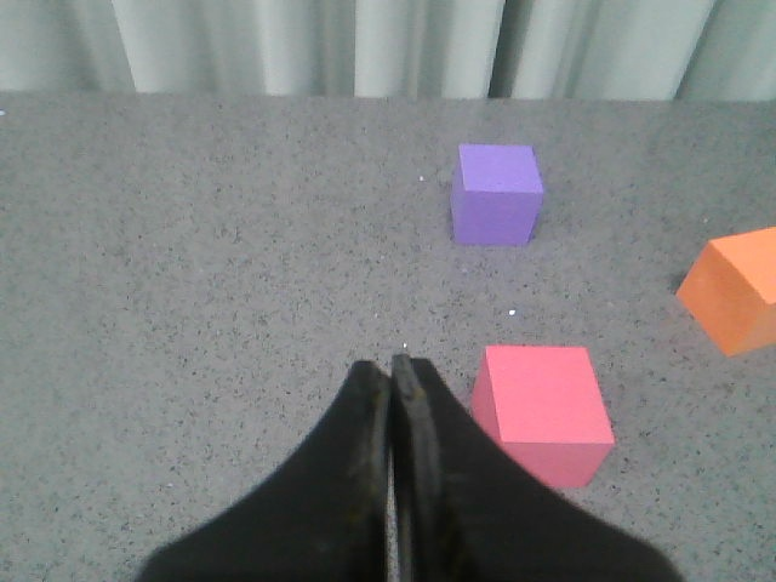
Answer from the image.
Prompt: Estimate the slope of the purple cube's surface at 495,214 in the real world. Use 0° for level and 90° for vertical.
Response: 89 degrees

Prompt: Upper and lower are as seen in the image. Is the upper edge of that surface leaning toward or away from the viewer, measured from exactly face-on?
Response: toward the viewer

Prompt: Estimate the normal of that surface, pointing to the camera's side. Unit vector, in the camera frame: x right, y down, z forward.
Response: (0.00, 0.77, -0.64)

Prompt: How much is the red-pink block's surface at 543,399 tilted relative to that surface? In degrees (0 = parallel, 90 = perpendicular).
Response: 90 degrees

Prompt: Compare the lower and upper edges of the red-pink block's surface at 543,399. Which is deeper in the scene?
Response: the upper edge

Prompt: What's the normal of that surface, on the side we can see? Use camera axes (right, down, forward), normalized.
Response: (0.03, -0.65, -0.76)

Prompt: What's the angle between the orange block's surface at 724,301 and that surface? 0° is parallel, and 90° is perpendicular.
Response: 90 degrees

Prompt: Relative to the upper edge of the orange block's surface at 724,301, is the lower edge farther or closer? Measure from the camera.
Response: farther

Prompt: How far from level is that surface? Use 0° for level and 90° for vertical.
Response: 89 degrees

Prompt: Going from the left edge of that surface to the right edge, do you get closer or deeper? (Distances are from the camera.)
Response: closer

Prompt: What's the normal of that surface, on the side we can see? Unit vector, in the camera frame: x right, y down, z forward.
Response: (-0.95, 0.22, -0.21)

